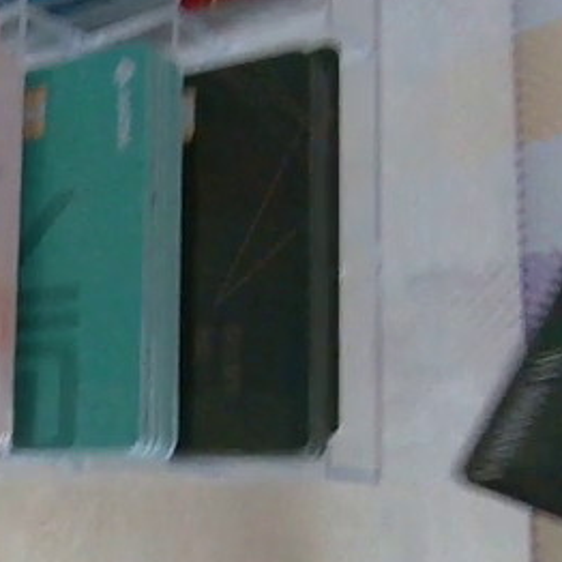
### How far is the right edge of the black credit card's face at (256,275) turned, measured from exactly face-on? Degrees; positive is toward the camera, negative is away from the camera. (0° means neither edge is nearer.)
7

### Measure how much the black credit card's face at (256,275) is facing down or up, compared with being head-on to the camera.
Up by 19°.

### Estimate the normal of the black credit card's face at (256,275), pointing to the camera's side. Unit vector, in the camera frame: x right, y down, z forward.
(-0.08, -0.32, -0.94)

